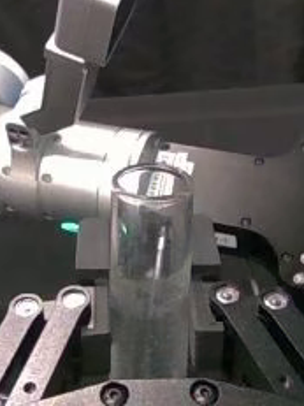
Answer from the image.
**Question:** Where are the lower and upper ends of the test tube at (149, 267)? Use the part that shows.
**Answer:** (151, 379) and (147, 165)

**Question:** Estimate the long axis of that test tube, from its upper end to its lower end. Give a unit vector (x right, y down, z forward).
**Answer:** (0.01, 0.96, 0.27)

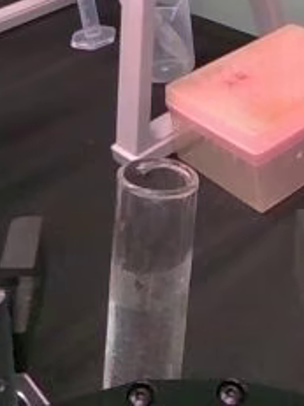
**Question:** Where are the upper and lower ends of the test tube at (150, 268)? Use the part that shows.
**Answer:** (157, 158) and (141, 390)

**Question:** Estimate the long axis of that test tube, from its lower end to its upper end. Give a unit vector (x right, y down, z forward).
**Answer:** (0.06, -0.89, -0.44)

